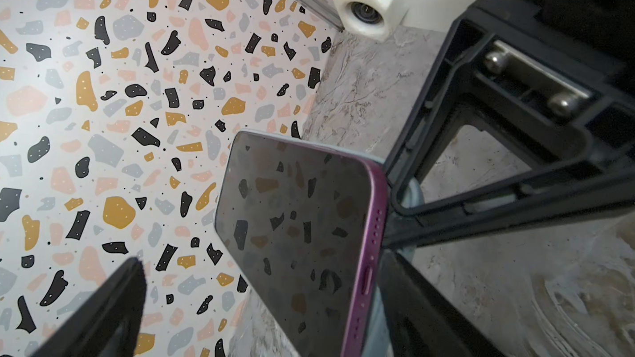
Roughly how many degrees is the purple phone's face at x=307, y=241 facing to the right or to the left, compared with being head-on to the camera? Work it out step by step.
Normal (right, down, forward): (-0.77, -0.13, -0.63)
Result: left by 52 degrees
